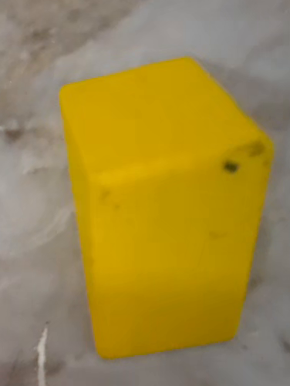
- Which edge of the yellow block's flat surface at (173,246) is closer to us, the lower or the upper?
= the upper edge
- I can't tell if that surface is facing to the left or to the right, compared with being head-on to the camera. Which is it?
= to the right
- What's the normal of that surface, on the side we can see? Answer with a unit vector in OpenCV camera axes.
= [0.25, 0.48, -0.84]
